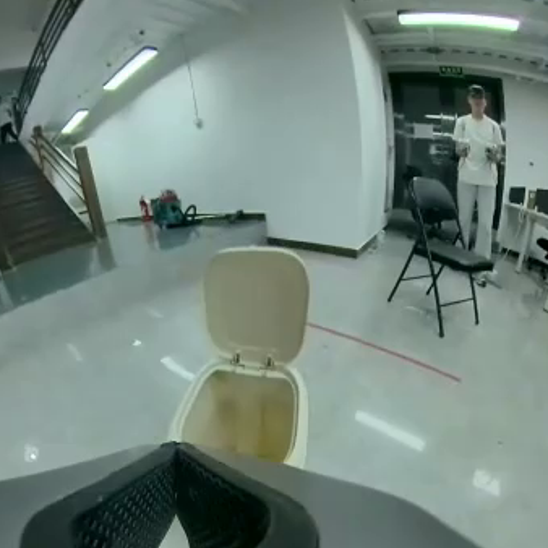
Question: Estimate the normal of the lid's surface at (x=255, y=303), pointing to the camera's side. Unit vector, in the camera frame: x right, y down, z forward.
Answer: (-0.10, 0.40, -0.91)

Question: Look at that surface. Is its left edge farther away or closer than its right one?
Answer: farther away

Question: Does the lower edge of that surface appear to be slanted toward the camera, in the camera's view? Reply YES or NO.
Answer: NO

